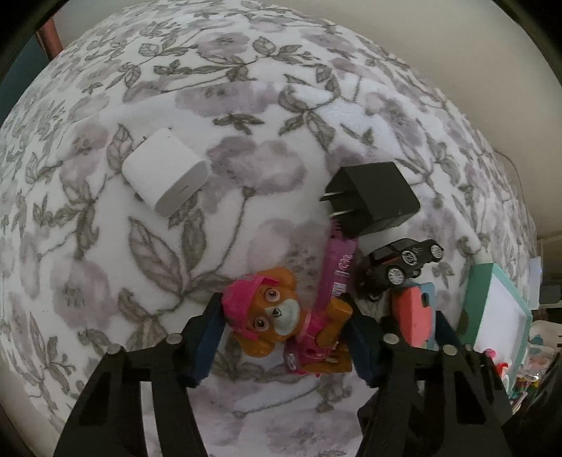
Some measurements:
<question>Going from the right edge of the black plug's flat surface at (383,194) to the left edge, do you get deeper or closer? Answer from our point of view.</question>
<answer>closer</answer>
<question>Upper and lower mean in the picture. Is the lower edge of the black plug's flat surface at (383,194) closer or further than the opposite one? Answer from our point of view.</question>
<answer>closer</answer>
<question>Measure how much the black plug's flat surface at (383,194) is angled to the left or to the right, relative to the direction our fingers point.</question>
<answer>15 degrees right</answer>
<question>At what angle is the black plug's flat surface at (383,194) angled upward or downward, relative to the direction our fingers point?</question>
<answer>36 degrees up</answer>
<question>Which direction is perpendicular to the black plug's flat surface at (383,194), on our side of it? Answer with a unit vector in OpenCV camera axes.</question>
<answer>(0.22, -0.39, -0.89)</answer>
